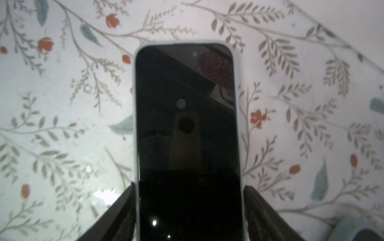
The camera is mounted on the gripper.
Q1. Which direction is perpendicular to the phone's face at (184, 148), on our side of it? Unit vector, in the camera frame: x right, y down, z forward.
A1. x=0.05, y=-0.04, z=-1.00

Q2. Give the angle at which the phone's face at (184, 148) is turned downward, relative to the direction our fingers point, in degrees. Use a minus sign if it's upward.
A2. -30

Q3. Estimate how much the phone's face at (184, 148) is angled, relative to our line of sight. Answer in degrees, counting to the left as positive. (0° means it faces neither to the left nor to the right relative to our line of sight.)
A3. 0

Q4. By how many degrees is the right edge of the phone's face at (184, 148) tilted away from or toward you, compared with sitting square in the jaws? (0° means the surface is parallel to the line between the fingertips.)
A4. 3° away

